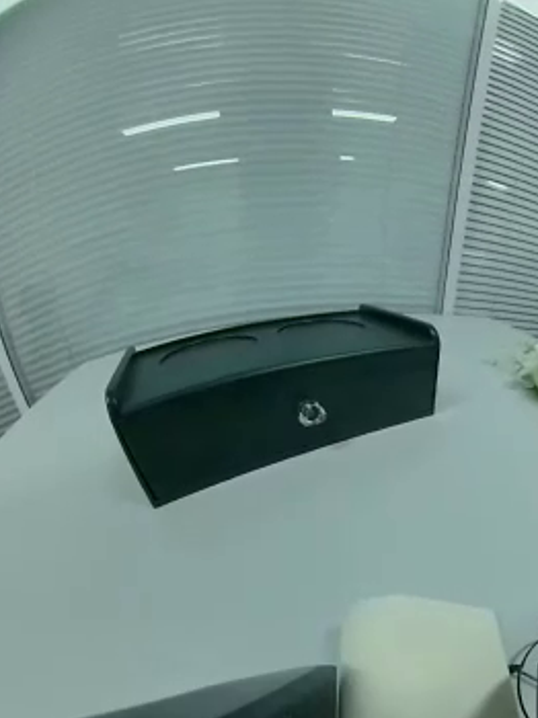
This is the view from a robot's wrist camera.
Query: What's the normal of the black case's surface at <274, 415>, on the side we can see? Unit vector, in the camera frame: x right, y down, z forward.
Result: [0.23, 0.19, -0.95]
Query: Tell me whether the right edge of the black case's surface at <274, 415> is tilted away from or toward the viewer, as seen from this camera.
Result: away
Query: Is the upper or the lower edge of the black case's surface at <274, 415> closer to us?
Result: upper
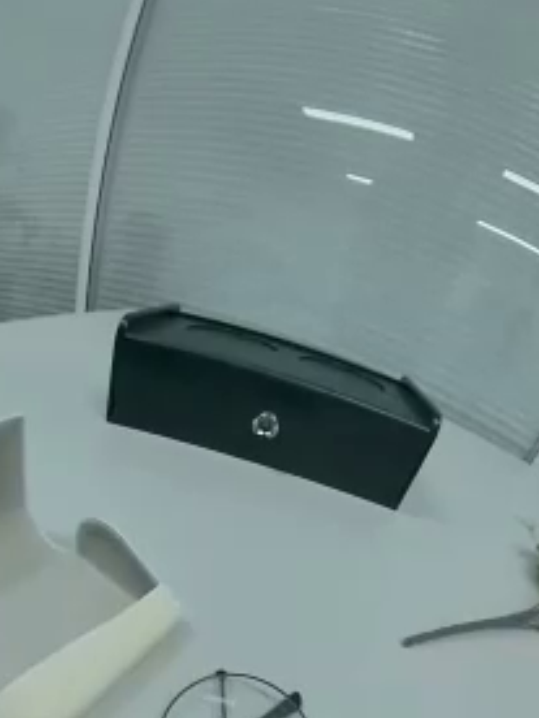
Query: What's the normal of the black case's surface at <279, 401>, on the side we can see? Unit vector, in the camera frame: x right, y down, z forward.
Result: [-0.07, 0.11, -0.99]
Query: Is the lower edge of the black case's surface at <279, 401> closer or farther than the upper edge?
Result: farther
